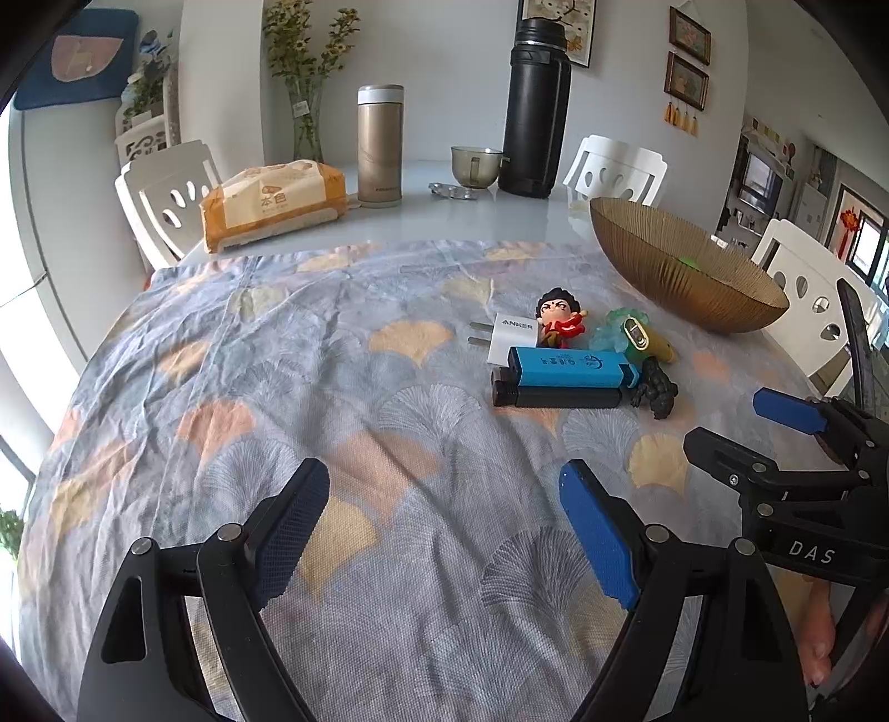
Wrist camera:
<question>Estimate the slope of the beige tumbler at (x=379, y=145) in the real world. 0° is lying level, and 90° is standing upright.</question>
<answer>89°.</answer>
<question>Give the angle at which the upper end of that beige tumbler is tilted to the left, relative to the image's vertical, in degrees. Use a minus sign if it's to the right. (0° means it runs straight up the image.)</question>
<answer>-1</answer>
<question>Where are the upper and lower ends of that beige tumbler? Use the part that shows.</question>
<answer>(x=382, y=84) and (x=379, y=207)</answer>
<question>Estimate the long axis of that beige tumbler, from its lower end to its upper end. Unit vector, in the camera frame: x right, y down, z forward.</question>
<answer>(0.07, -0.77, -0.64)</answer>
